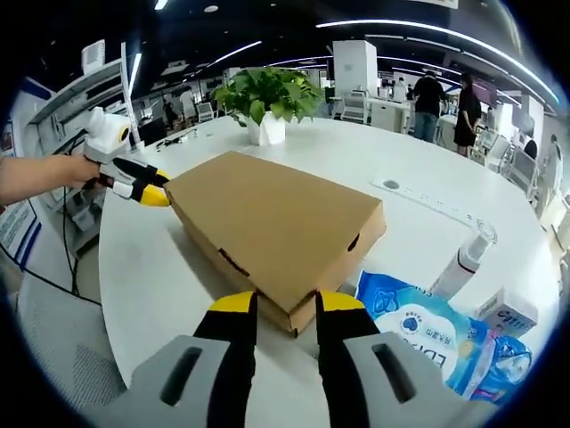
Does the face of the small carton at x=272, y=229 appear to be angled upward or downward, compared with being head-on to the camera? up
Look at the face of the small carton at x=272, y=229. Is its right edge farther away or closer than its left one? closer
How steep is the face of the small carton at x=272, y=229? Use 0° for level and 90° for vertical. 1°
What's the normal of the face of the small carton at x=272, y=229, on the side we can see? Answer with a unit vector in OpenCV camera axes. x=-0.10, y=-0.77, z=-0.63
